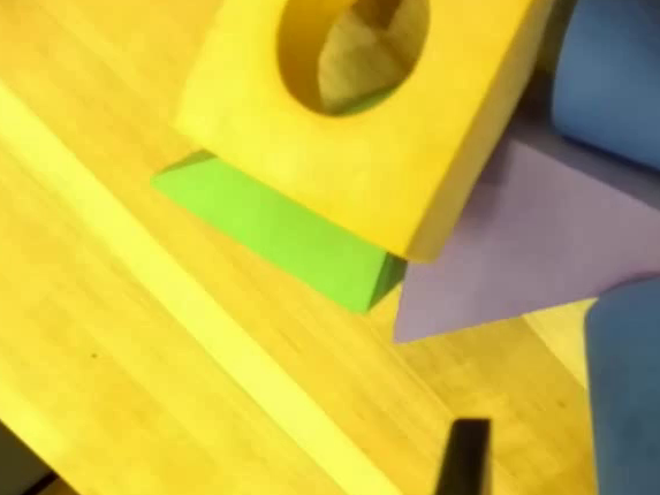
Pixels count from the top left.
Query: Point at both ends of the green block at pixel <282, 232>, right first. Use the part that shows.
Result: <389, 298> and <165, 160>
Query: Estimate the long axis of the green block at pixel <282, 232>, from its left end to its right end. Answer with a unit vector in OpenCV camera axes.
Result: x=0.80, y=0.49, z=-0.35
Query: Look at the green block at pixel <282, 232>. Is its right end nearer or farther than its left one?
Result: nearer
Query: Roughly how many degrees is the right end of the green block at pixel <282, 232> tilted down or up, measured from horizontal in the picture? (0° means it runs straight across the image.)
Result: down by 32°
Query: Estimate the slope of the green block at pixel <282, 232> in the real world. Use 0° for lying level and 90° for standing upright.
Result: 0°
